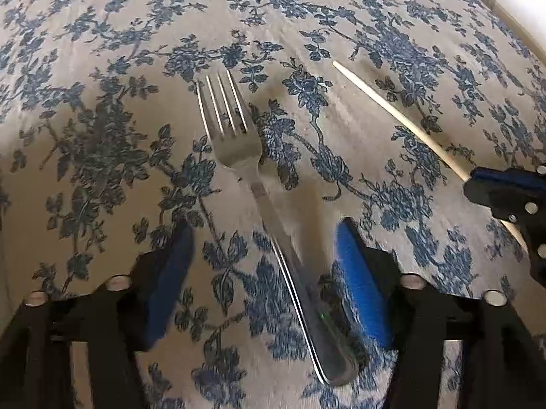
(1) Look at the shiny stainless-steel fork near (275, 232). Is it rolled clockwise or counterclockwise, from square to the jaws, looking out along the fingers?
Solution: counterclockwise
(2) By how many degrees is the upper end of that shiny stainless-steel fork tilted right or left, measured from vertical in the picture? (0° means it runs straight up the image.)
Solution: 24 degrees left
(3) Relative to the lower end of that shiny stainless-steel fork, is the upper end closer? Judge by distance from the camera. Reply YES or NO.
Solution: NO
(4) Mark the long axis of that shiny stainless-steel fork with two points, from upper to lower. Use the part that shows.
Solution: (210, 74) and (345, 384)
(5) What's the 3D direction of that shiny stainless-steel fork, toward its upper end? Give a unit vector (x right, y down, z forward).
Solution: [-0.38, -0.88, 0.29]
